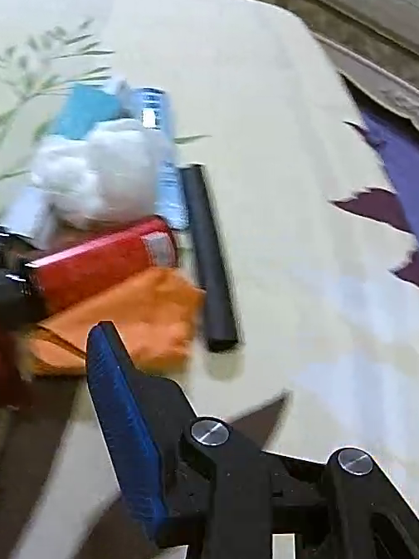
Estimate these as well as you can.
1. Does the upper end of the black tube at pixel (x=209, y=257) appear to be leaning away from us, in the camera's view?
yes
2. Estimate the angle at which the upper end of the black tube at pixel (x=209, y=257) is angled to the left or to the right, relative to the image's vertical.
11° left
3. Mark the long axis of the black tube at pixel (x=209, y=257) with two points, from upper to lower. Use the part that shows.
(x=189, y=164) and (x=224, y=351)
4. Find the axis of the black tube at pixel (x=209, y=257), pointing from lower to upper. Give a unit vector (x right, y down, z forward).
[-0.15, -0.79, 0.59]
